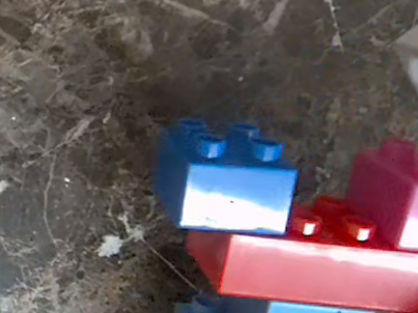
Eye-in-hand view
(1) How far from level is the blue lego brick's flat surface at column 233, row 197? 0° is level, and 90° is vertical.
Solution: 26°
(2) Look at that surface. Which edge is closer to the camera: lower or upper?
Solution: upper
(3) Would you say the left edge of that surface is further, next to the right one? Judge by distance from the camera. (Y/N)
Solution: N
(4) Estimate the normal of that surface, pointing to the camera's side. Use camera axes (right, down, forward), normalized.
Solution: [0.30, 0.25, -0.92]
